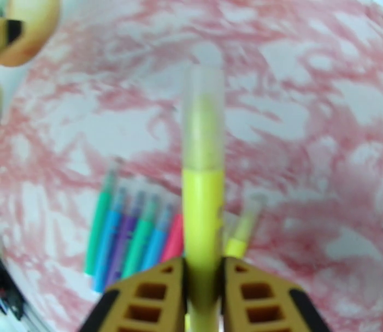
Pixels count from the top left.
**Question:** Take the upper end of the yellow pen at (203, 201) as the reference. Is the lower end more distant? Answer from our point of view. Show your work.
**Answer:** Ends: lower (202, 331); upper (204, 65)
Axis, upper to lower (right, down, forward): x=0.00, y=1.00, z=0.09
Result: yes

